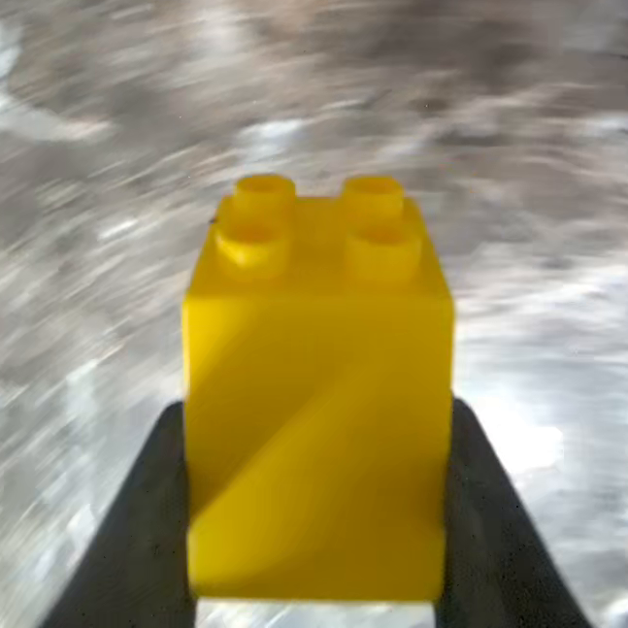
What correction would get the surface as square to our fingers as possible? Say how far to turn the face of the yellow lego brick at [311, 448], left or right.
Turn it 1 degree right
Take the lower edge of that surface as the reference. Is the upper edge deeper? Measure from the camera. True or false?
False
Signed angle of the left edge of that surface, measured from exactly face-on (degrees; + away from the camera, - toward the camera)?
2
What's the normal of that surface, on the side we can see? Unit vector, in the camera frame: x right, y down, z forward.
[-0.02, 0.48, -0.88]
